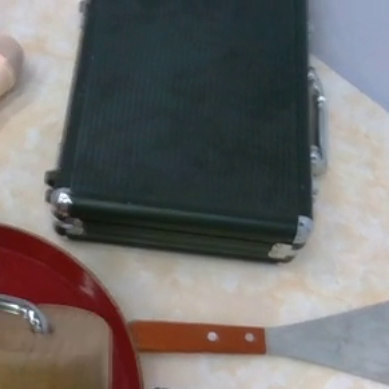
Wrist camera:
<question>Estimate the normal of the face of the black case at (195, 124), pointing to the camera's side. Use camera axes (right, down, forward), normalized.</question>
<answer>[0.18, -0.55, -0.81]</answer>
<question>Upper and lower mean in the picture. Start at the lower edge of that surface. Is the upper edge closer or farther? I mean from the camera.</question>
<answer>Farther.</answer>
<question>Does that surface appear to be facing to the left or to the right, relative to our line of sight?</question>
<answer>Right.</answer>
